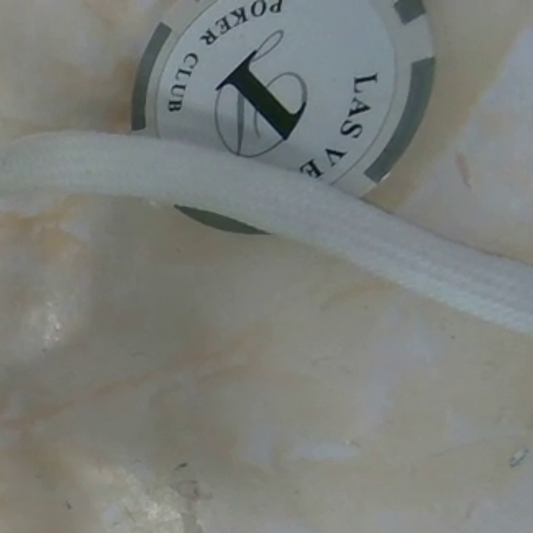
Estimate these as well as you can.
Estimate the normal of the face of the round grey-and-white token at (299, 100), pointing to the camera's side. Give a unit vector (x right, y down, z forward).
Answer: (-0.19, 0.20, -0.96)
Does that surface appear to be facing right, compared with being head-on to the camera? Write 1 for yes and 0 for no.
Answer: 0
